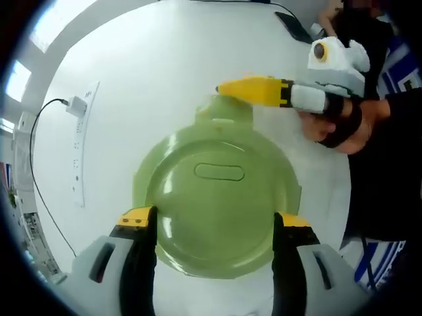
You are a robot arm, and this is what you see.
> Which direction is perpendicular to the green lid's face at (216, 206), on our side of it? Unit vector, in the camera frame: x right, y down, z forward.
(-0.03, -0.10, -0.99)
